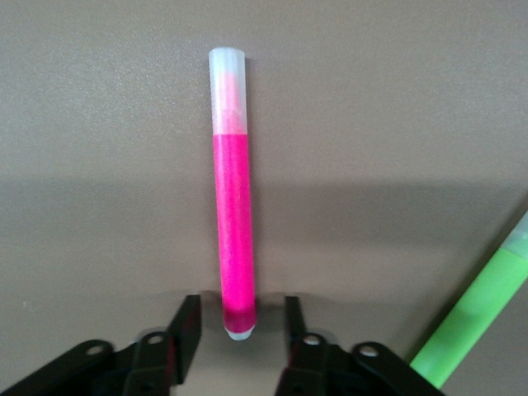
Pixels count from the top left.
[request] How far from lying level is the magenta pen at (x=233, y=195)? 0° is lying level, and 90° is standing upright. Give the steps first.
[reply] Ends: upper (x=224, y=48); lower (x=243, y=340)
Axis, lower to upper (right, down, forward): [-0.05, -0.99, -0.13]
Up: [-0.05, 0.17, -0.98]
Result: 2°
